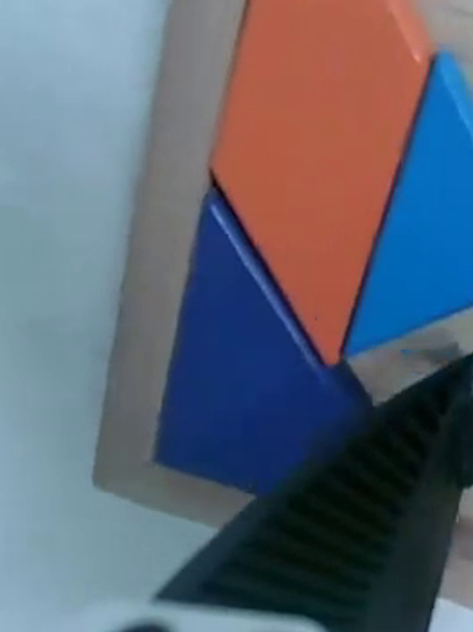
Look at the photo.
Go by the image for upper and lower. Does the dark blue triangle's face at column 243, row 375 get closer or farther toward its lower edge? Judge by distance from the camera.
Farther.
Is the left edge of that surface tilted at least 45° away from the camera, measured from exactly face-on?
No.
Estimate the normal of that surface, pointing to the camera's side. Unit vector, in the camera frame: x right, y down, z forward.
x=-0.42, y=0.38, z=-0.82
